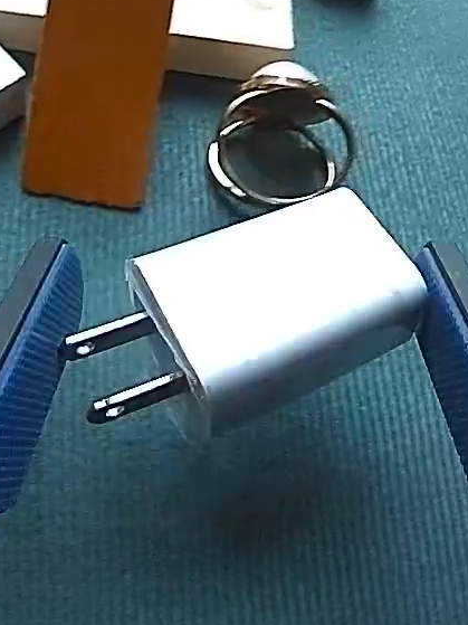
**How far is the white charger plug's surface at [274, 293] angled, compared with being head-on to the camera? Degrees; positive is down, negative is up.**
-28

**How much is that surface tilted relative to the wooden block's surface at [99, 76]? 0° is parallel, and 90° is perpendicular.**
51 deg.

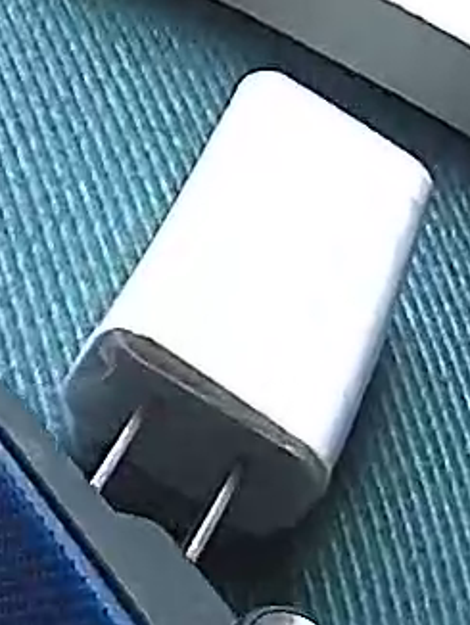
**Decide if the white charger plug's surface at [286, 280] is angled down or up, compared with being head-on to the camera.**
Up.

